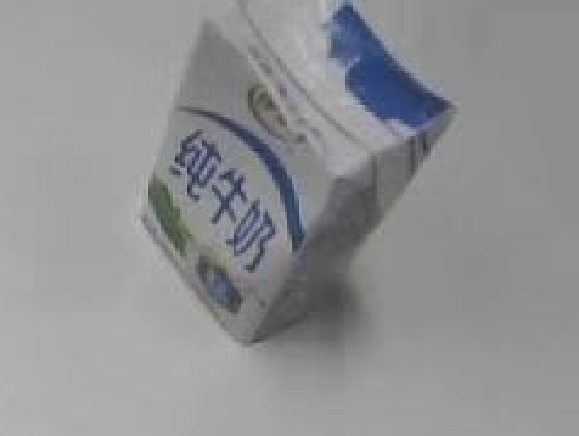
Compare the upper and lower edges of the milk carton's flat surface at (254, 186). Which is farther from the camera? Lower
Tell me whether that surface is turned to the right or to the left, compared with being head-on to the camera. Left
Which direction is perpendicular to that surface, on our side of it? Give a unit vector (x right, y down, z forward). (-0.74, 0.41, -0.53)
